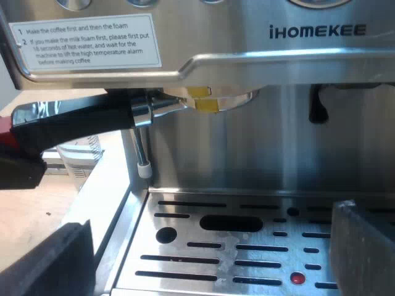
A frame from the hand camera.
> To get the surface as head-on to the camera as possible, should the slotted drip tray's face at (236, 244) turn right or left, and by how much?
turn it right by 3 degrees
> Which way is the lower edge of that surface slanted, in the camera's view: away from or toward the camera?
toward
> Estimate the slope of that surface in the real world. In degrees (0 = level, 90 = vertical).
1 degree
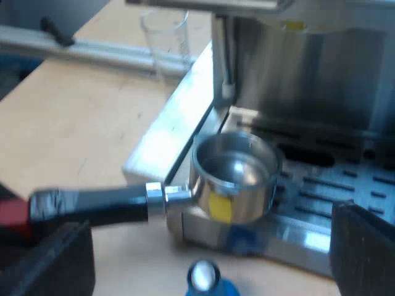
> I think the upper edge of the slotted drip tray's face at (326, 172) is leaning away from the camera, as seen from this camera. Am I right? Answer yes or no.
yes
